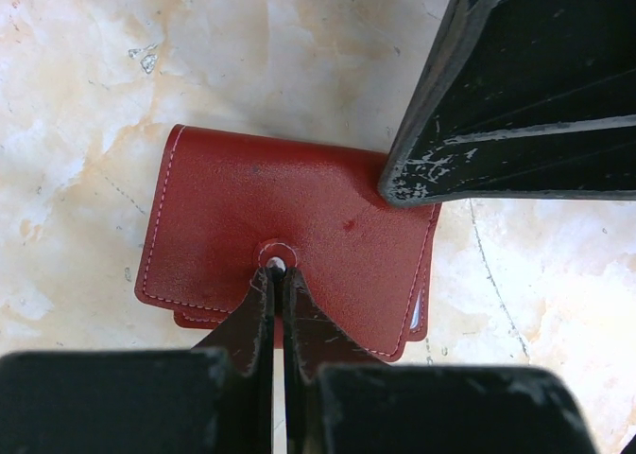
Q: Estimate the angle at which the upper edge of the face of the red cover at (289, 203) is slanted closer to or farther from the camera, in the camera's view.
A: Closer to the camera by 2 degrees
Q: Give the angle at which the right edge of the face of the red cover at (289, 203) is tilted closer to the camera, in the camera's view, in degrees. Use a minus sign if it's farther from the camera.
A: -2
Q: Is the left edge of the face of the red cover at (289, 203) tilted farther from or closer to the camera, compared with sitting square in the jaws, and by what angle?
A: Closer to the camera by 1 degree
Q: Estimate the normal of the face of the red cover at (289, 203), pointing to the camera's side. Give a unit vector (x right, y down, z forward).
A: x=0.11, y=0.08, z=-0.99
